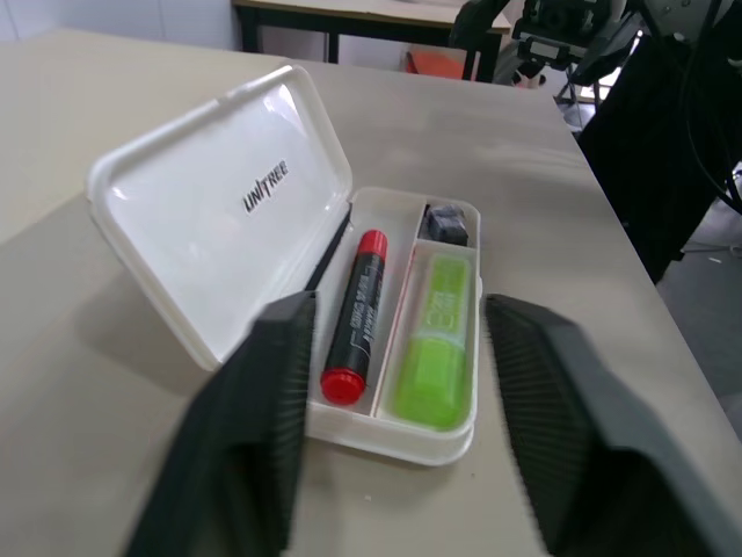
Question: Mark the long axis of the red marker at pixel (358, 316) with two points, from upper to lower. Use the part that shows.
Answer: (377, 230) and (338, 404)

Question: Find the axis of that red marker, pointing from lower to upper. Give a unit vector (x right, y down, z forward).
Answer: x=0.12, y=-0.57, z=0.81

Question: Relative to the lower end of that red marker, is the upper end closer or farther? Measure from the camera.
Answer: Farther.

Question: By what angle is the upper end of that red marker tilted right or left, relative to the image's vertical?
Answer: 13° right.

